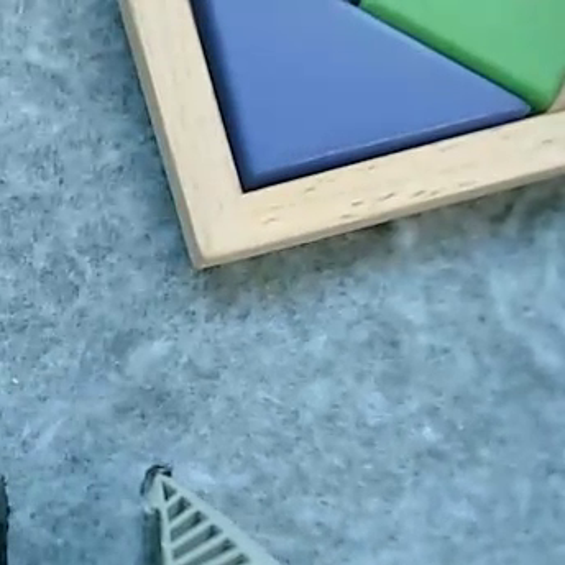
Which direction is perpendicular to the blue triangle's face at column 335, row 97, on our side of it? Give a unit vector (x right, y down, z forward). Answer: (0.25, -0.25, -0.93)
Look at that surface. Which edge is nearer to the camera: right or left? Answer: Left
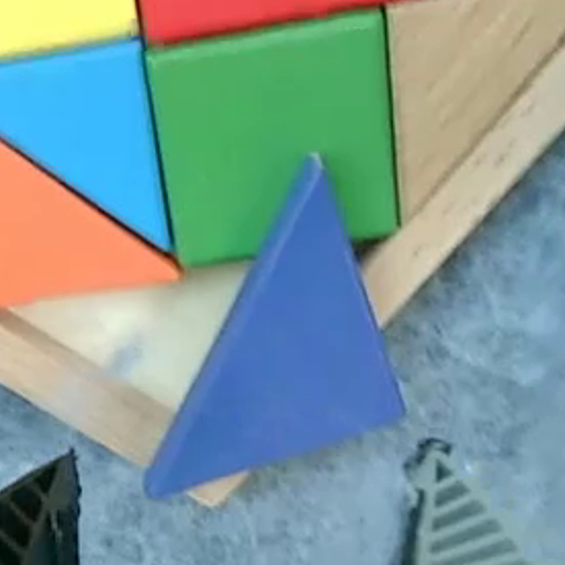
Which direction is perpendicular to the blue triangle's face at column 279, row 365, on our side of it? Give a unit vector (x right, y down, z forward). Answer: (0.21, 0.33, -0.92)
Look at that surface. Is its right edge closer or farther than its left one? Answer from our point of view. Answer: Farther
